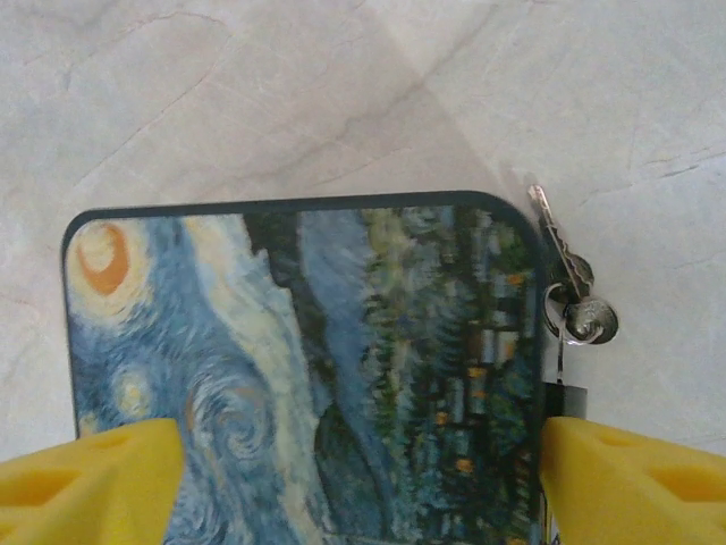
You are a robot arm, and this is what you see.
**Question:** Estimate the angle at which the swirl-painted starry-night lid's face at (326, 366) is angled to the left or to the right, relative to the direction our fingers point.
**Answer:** To the left by 24 degrees

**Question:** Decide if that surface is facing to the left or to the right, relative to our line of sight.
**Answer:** To the left

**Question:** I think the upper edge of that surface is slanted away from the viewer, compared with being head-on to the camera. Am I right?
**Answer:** No

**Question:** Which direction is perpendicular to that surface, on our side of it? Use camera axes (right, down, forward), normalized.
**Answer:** (-0.38, 0.10, -0.92)

